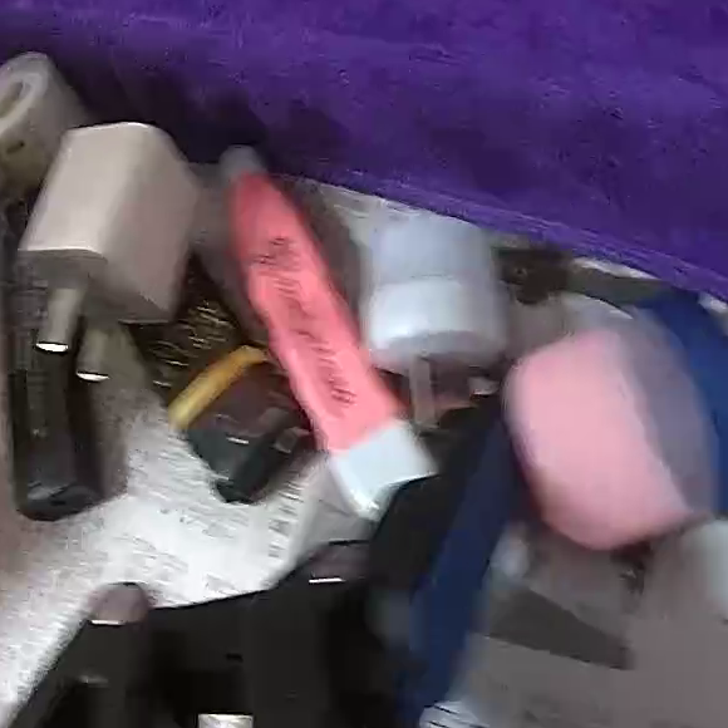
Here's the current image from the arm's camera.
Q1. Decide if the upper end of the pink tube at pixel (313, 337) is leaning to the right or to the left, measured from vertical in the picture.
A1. to the left

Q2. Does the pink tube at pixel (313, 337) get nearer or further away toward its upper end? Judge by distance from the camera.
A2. further away

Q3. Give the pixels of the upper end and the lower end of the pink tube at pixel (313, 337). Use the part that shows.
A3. (241, 169) and (399, 499)

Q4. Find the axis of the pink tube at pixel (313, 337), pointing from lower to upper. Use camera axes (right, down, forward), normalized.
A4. x=-0.41, y=-0.76, z=0.50

